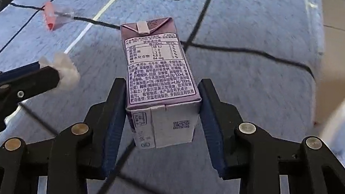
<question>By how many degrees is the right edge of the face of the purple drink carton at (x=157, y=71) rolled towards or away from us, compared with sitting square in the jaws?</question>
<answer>Towards by 2 deg</answer>
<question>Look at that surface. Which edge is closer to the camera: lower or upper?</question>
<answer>Lower</answer>
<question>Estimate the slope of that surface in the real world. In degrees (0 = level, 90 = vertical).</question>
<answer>10 deg</answer>
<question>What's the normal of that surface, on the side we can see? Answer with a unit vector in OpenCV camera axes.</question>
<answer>[0.01, -0.55, -0.84]</answer>
